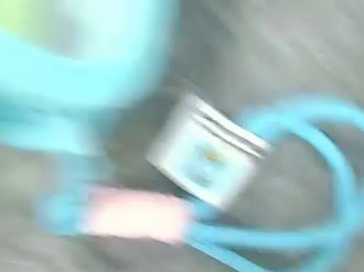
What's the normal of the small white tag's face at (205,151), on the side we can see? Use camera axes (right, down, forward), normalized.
[0.12, -0.05, -0.99]
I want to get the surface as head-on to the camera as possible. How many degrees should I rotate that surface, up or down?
turn it 1° down
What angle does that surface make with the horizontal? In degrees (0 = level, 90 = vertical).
0°
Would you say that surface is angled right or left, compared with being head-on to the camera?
right
